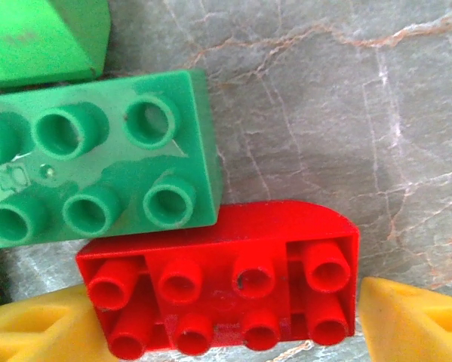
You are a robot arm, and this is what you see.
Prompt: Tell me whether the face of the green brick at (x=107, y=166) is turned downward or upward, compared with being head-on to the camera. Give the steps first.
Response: Normal (right, down, forward): [-0.04, 0.38, -0.92]
Result: down

